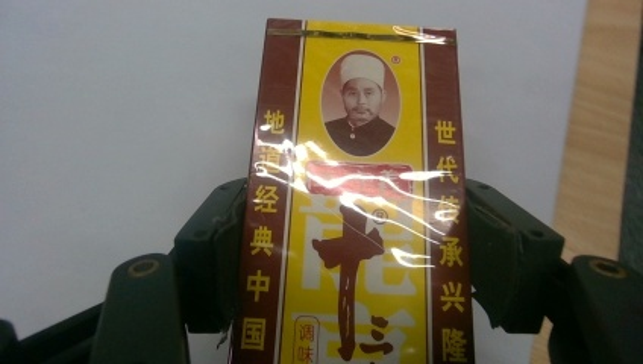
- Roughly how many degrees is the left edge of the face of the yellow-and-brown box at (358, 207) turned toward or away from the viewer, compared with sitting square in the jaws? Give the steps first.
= Normal (right, down, forward): (0.00, -0.24, -0.97)
Line between the fingertips: (1.00, 0.01, 0.01)
Result: Away by 1°
